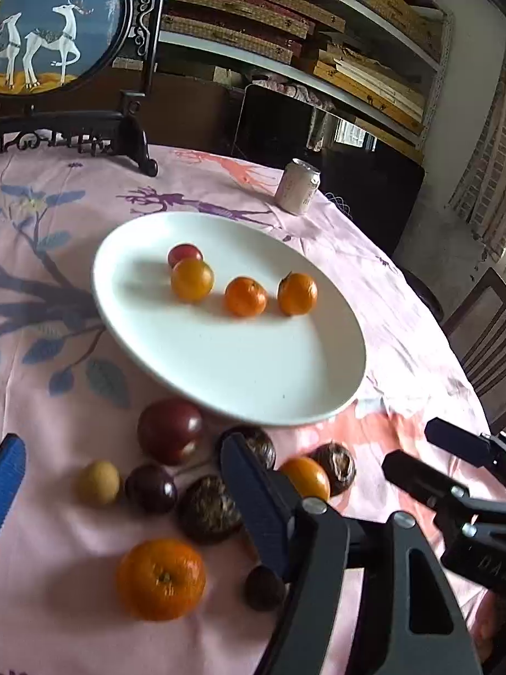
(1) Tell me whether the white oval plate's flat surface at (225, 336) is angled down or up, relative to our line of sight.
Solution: Up.
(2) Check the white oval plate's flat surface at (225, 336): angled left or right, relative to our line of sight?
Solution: Right.
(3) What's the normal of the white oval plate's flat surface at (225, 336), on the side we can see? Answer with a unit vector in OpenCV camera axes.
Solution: x=0.42, y=-0.64, z=-0.64
